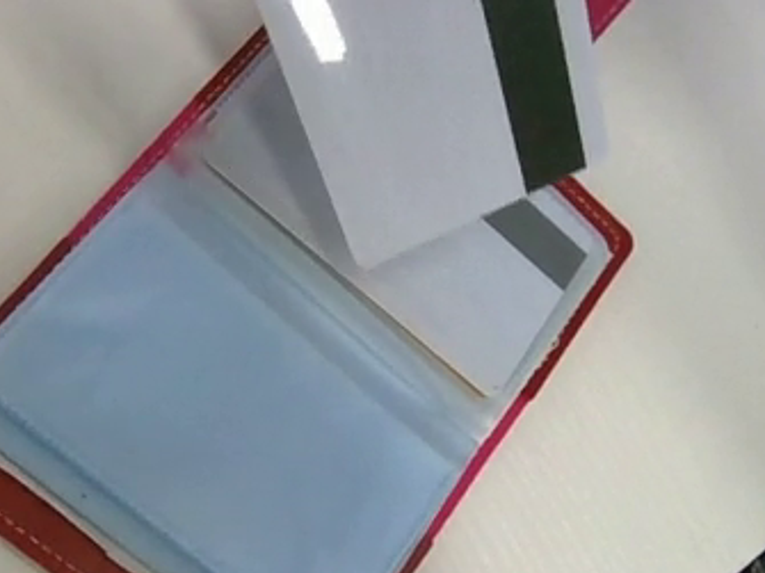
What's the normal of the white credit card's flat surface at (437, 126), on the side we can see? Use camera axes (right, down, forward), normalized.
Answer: x=0.20, y=0.29, z=-0.94
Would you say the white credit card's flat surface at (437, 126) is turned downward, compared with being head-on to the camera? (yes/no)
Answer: Yes.
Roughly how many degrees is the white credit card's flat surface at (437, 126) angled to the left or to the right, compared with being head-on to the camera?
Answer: Right by 14°.
